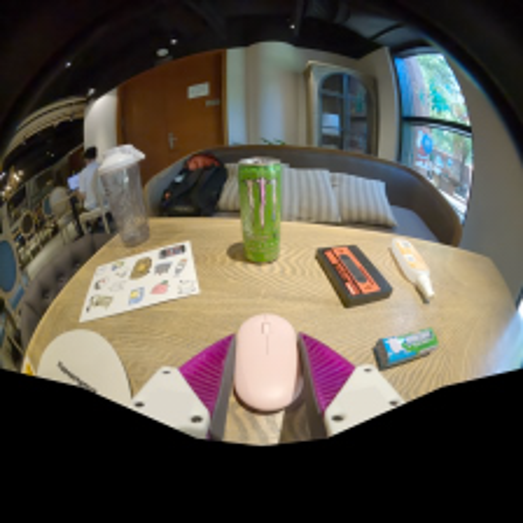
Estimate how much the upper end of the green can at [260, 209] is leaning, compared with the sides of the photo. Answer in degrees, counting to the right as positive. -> -2
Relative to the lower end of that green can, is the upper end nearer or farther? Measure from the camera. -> Nearer.
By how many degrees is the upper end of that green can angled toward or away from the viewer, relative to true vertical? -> 0 degrees.
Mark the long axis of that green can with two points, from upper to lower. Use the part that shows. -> [259, 157] and [262, 262]
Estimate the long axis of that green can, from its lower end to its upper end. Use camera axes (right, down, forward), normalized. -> (-0.02, -0.81, -0.59)
